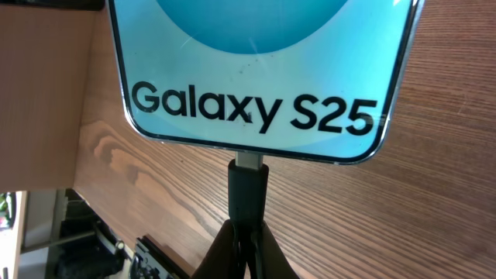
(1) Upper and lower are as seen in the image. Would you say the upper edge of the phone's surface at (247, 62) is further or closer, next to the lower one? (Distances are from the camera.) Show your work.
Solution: Normal (right, down, forward): x=-0.22, y=0.44, z=-0.87
Result: Closer
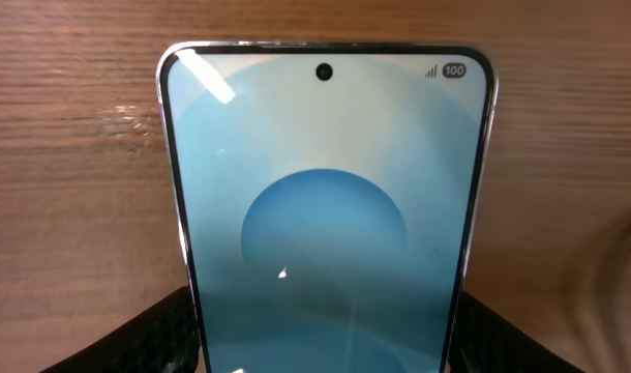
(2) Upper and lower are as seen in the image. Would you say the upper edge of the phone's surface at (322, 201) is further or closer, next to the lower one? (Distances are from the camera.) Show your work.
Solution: Normal (right, down, forward): x=-0.05, y=0.31, z=-0.95
Result: Closer
